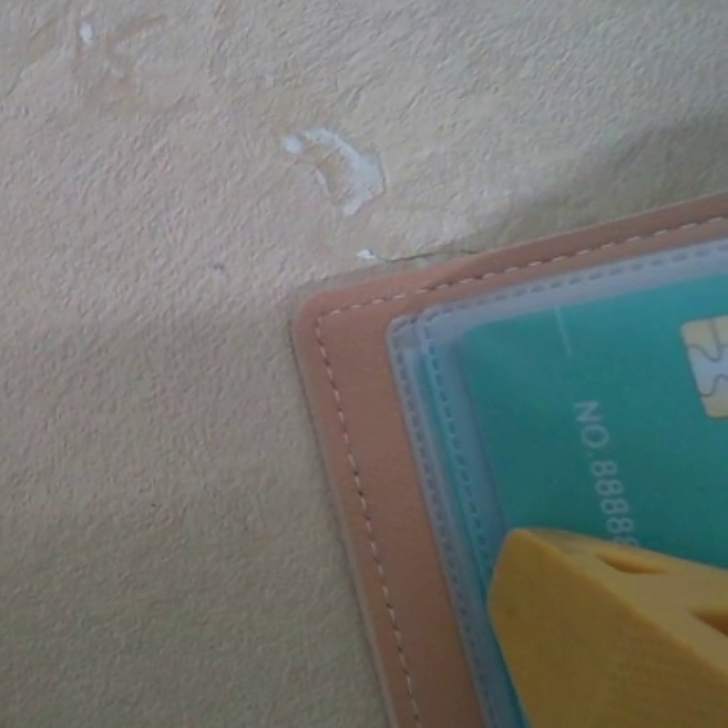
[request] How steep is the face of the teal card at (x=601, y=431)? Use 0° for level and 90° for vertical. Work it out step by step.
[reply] Normal (right, down, forward): (0.00, -0.01, -1.00)
Up: (0.31, 0.00, -0.95)
Result: 18 degrees
